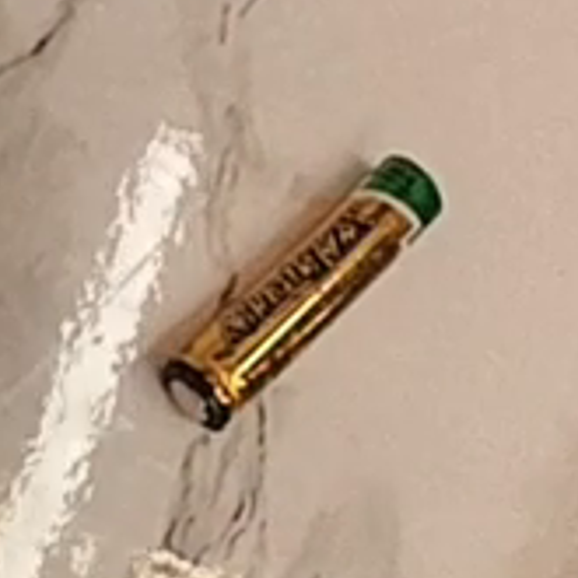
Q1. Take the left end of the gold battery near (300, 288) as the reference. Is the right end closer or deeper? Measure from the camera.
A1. Deeper.

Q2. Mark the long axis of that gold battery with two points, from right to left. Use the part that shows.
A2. (427, 170) and (170, 402)

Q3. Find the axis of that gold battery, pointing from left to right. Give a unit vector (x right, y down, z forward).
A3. [0.68, -0.60, 0.42]

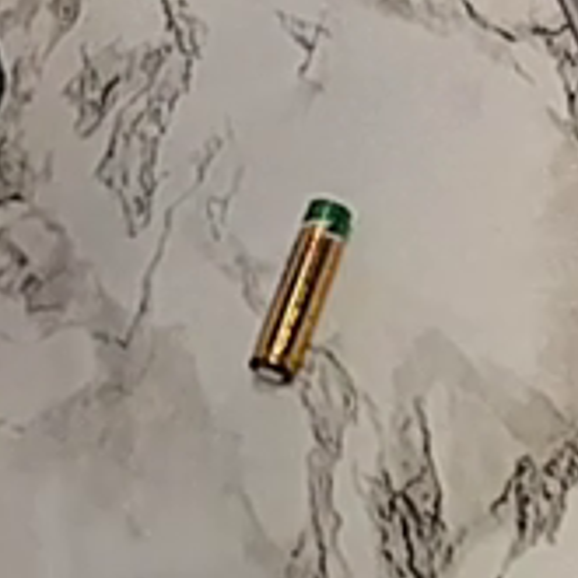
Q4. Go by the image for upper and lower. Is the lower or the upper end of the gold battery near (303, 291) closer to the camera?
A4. Lower.

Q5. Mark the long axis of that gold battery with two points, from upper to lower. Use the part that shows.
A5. (338, 202) and (269, 380)

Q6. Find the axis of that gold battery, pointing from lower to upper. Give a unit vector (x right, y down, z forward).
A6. [0.35, -0.89, 0.31]

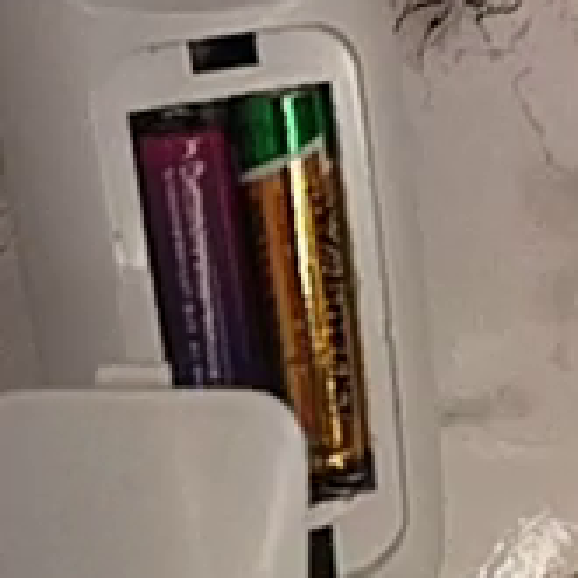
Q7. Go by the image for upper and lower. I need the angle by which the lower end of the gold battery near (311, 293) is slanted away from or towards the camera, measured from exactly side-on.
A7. 12 degrees away.

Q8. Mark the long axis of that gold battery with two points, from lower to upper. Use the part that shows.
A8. (343, 494) and (275, 93)

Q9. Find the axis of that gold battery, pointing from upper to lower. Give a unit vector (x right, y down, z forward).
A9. [0.17, 0.97, 0.19]

